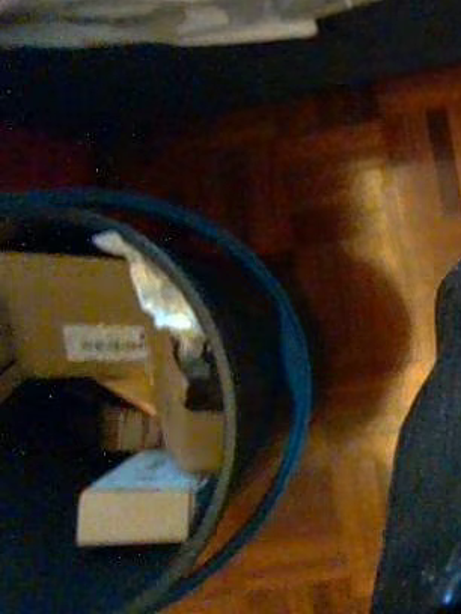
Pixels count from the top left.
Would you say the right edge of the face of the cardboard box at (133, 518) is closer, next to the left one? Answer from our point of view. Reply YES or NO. YES
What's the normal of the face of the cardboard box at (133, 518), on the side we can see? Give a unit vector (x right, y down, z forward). (-0.20, 0.00, -0.98)
